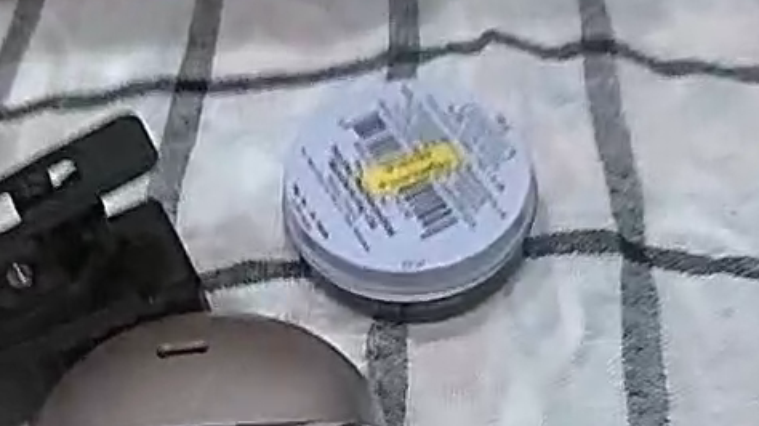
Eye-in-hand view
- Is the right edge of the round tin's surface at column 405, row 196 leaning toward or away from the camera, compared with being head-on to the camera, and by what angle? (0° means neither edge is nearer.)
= Toward the camera by 3 degrees
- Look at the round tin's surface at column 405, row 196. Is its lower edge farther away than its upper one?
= No
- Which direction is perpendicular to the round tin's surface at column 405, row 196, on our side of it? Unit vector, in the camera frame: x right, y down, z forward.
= x=-0.06, y=-0.60, z=-0.80
